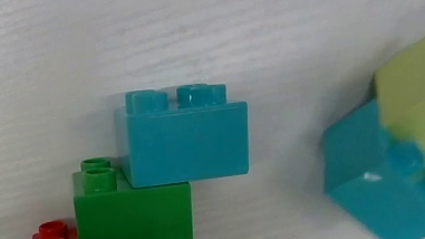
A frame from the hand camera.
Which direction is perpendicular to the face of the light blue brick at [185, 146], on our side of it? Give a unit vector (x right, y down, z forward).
[0.27, 0.09, -0.96]
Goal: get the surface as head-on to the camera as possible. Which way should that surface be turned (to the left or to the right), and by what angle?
Turn it 13° left
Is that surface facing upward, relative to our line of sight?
No
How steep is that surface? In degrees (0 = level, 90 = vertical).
2°
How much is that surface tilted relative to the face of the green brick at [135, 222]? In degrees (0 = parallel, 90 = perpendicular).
1°
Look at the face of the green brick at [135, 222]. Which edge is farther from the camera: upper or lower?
Lower
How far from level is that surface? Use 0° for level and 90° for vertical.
4°
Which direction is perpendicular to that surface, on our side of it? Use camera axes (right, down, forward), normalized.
[0.25, 0.09, -0.96]
